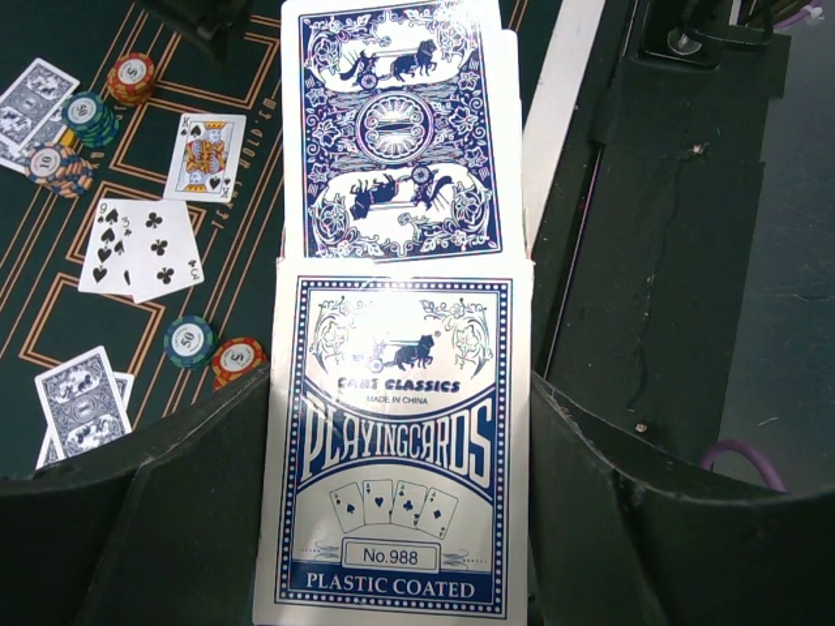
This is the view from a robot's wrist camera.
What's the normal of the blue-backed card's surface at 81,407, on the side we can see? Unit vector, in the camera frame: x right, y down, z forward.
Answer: [-0.05, -0.24, -0.97]
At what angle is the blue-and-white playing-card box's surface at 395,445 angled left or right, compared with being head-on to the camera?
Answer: left by 7°
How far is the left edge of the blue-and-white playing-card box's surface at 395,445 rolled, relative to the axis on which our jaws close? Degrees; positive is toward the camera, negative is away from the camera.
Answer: -5
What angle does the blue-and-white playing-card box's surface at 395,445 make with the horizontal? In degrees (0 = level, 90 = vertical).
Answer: 3°
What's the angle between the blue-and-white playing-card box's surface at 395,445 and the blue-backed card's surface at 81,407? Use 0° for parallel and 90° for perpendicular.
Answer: 3°
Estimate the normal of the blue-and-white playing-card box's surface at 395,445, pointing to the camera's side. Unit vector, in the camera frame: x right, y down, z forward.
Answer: [-0.09, -0.21, -0.97]
